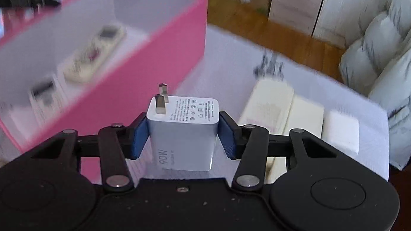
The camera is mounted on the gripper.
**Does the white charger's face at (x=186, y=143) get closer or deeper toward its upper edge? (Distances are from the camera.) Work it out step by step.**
Normal (right, down, forward): [0.03, 0.62, -0.78]
Result: Closer

